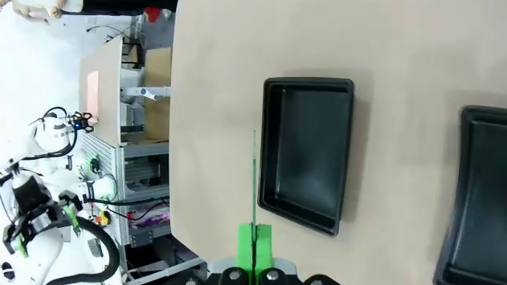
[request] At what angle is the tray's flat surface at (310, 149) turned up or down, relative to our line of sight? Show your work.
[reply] Normal (right, down, forward): x=-0.71, y=0.07, z=-0.70
Result: 6 deg down.
